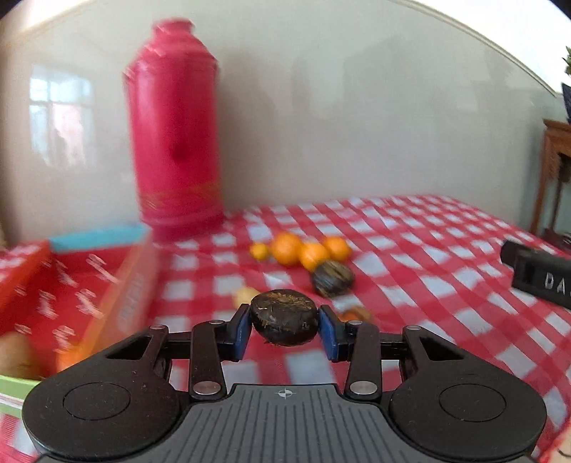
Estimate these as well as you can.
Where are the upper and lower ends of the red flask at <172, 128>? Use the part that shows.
<173, 19> and <184, 238>

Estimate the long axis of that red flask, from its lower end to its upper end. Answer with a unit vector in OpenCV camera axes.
[0.00, -0.92, -0.39]

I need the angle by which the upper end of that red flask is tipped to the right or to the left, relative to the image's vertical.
3 deg left

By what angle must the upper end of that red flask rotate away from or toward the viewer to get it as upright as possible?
turn it 1 deg away from the viewer

